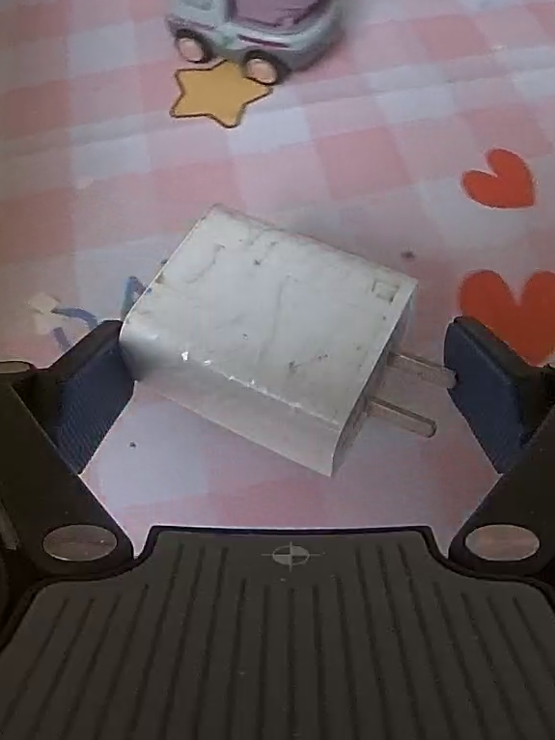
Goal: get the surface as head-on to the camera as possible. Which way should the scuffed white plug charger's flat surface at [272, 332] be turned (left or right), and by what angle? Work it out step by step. Normal (right, down, forward): x=-0.06, y=-0.46, z=-0.89
Result: Turn it right by 4 deg
